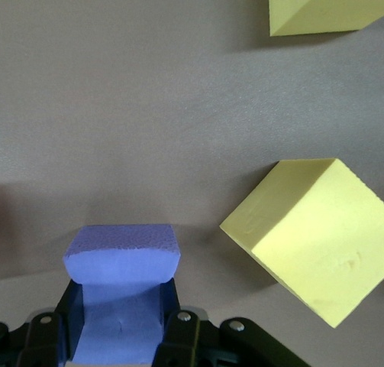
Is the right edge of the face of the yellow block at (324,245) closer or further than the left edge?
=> further
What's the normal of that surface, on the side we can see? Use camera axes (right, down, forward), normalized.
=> (0.16, 0.06, -0.99)
